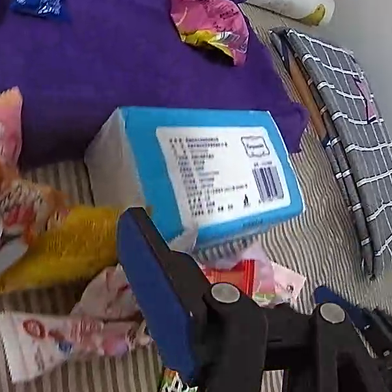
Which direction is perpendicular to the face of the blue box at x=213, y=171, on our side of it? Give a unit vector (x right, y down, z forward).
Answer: x=0.62, y=-0.35, z=-0.70
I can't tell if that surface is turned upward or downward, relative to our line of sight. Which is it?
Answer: Up
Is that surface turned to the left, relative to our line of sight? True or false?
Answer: False
